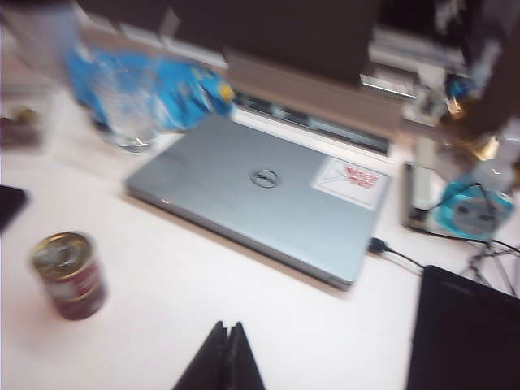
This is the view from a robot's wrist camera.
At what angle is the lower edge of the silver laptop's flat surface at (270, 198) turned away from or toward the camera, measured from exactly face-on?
47 degrees toward the camera
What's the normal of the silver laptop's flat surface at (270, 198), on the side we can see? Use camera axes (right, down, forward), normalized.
[0.09, -0.73, -0.67]
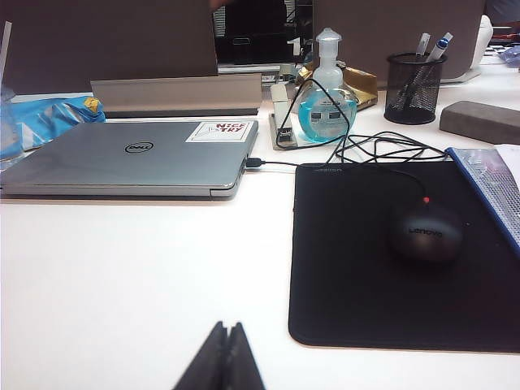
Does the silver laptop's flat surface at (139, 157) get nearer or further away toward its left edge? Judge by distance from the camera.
Further away
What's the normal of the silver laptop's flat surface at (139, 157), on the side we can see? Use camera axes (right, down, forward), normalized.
[-0.07, -0.85, -0.51]
